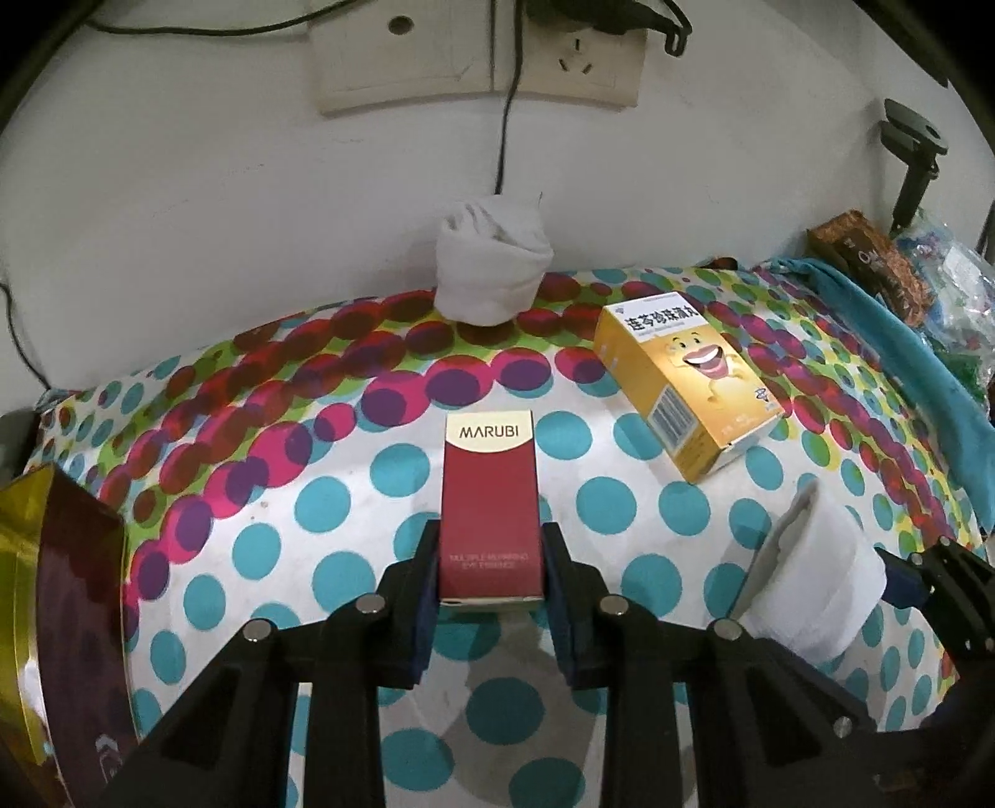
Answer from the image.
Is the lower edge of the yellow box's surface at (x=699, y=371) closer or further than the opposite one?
closer

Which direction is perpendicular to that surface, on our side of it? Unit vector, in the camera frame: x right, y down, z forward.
[0.00, -0.61, -0.80]

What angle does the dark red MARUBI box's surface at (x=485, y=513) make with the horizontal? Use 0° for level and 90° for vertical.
1 degree

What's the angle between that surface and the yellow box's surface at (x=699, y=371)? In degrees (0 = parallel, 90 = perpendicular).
2 degrees

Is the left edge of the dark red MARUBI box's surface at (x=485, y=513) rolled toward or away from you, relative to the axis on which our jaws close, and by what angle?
0 degrees

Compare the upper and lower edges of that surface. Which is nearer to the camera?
lower

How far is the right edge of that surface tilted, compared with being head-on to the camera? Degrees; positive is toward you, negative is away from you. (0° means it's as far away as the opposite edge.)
0

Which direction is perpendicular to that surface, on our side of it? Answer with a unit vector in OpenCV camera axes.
[0.03, -0.61, -0.79]

